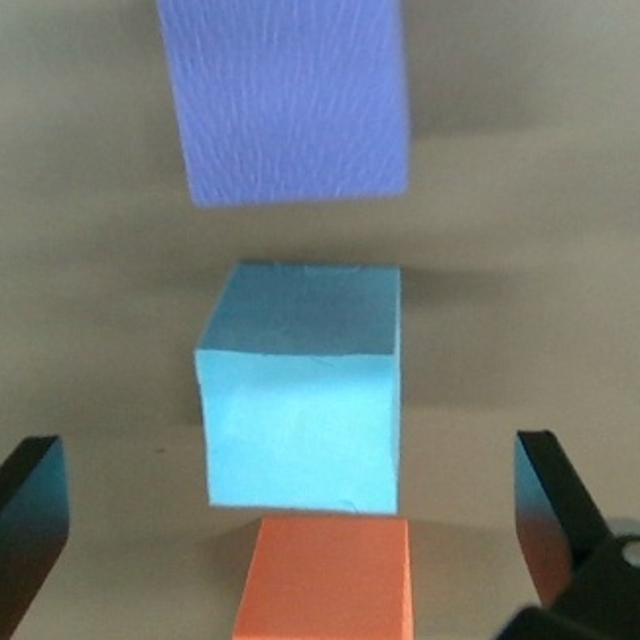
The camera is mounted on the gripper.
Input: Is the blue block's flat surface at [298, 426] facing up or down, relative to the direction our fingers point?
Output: down
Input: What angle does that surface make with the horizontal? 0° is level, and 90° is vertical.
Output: 4 degrees
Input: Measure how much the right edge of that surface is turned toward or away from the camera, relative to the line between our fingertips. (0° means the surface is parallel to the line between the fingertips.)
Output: 7 degrees toward
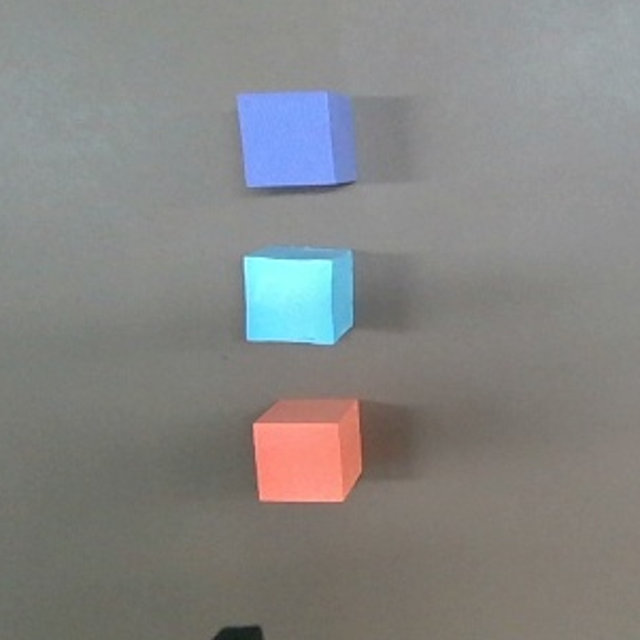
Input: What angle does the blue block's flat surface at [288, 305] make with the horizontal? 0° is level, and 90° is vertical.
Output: 1 degree
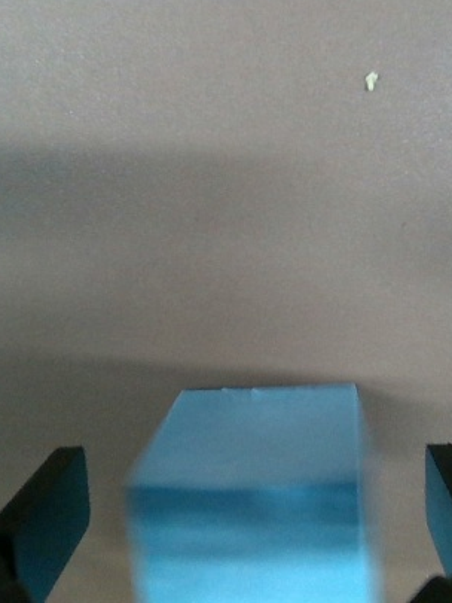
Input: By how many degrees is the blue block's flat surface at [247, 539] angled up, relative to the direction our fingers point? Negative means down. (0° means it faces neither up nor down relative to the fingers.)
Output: 3
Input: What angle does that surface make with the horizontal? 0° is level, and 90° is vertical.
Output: 7 degrees
